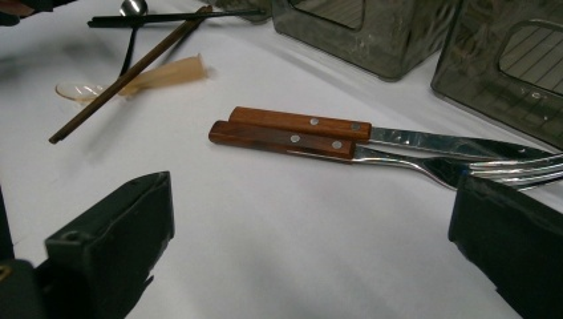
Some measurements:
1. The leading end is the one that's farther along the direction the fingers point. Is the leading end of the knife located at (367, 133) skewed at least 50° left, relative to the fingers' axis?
Yes.
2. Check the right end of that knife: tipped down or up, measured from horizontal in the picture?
Down.
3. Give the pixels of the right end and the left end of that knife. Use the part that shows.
(550, 159) and (229, 113)
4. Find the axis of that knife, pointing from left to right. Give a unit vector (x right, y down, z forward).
[0.96, 0.17, -0.23]
